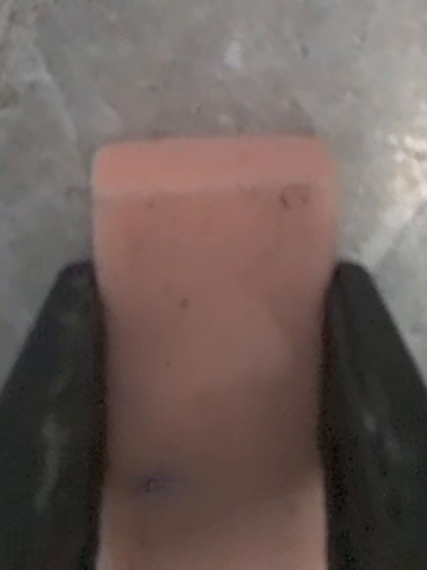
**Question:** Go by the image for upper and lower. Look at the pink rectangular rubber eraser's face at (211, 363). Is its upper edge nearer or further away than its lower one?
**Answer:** nearer

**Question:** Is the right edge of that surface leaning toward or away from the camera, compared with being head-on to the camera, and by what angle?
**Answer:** away from the camera by 2°

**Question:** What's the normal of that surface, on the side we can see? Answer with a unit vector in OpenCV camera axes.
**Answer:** [0.03, 0.47, -0.88]

